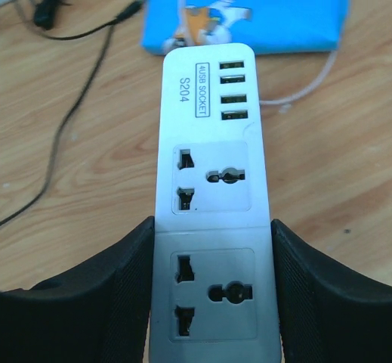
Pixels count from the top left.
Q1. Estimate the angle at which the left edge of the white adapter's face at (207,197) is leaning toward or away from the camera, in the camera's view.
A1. Away from the camera by 6°

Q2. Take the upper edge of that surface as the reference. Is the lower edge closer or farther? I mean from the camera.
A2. Closer

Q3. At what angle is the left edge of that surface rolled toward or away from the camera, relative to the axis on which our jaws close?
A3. Away from the camera by 3°

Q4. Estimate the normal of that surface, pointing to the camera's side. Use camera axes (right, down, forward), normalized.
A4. [-0.12, -0.39, -0.91]

